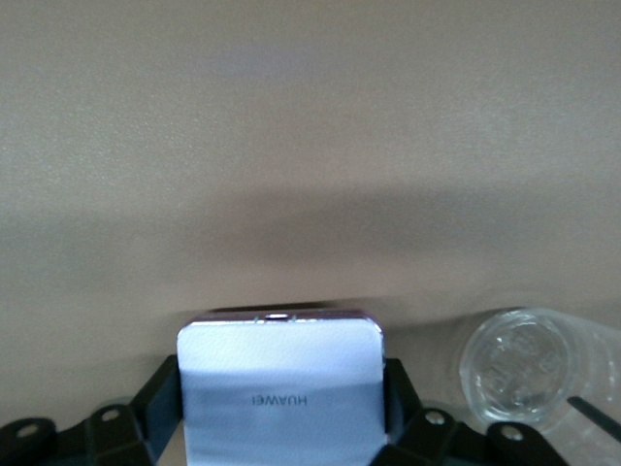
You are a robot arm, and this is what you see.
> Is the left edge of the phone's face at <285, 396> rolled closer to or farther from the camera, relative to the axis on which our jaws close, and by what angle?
2 deg farther from the camera
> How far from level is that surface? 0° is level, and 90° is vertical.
8 deg
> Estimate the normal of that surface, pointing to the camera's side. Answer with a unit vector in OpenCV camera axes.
x=-0.04, y=0.06, z=-1.00
